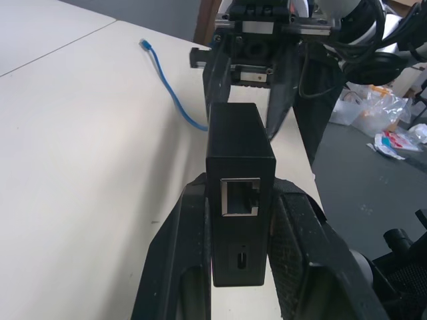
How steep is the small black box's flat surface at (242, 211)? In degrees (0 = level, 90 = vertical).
75°
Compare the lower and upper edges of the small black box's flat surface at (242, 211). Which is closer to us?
the upper edge
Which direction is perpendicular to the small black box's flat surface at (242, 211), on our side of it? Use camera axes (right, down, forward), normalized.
[-0.03, 0.38, -0.92]
